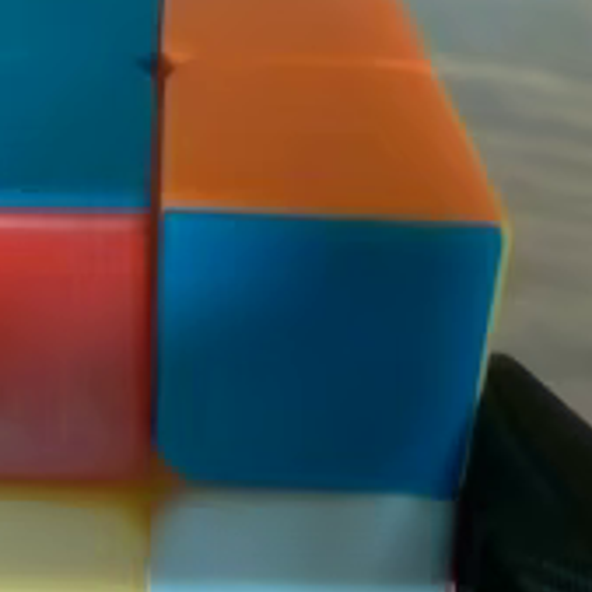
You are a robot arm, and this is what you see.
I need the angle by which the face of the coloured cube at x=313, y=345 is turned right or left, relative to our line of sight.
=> Right by 5°.
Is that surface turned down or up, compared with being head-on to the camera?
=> Down.
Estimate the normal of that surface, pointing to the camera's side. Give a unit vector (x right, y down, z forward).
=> (0.06, 0.54, -0.84)
